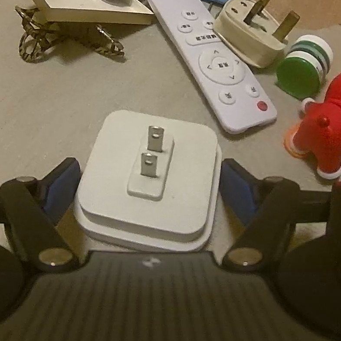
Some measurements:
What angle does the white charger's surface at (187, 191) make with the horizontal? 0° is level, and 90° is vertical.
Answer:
3°.
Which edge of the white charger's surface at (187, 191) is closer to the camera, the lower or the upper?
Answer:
Lower.
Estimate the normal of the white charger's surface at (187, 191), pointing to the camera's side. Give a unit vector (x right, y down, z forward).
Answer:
x=0.09, y=-0.44, z=-0.90
